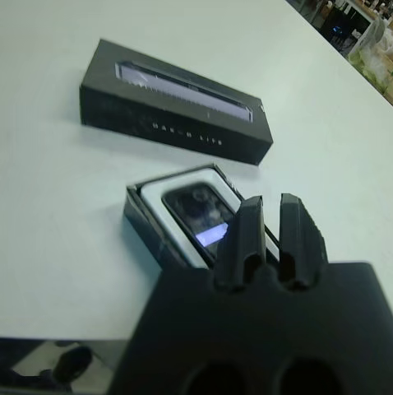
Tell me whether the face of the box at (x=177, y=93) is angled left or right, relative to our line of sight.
right
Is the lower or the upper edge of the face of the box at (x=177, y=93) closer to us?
lower
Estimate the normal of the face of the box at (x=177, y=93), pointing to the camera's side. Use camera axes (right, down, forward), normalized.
x=0.26, y=-0.57, z=-0.78
